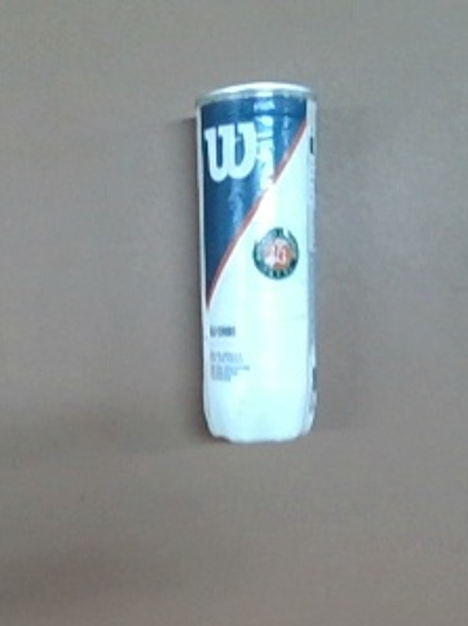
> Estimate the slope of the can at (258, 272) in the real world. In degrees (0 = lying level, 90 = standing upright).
0°
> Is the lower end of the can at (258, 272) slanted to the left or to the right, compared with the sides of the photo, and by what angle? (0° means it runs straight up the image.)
0°
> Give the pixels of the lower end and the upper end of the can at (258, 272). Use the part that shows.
(258, 441) and (257, 83)
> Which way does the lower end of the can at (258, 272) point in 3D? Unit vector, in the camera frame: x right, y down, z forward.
[0.02, 1.00, 0.02]
